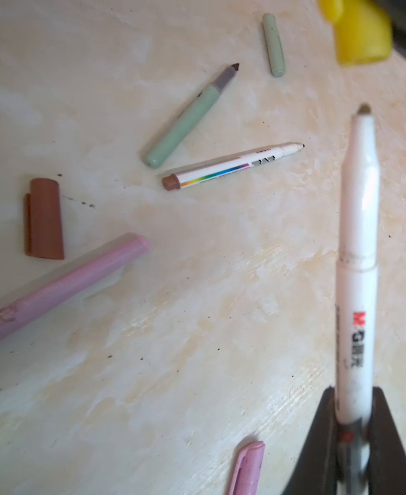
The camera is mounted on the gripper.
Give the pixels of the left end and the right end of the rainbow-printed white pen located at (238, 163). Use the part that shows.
(163, 185) and (303, 144)
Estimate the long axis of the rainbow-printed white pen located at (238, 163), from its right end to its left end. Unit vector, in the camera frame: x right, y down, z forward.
x=-0.85, y=0.43, z=-0.31
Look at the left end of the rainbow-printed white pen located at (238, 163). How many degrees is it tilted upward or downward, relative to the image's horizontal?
16° down.
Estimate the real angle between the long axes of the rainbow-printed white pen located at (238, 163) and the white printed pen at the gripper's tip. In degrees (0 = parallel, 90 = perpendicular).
76°.
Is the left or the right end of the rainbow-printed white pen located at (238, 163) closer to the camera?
Left.
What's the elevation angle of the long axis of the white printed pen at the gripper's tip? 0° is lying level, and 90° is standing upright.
24°.
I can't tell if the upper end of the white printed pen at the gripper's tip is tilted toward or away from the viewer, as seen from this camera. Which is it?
Toward.
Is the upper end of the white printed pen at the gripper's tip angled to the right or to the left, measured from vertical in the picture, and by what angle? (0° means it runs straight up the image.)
2° right.
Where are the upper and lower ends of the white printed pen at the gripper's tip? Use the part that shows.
(360, 104) and (350, 494)
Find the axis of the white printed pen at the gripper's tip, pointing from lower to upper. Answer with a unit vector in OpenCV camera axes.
x=-0.10, y=-0.96, z=-0.25
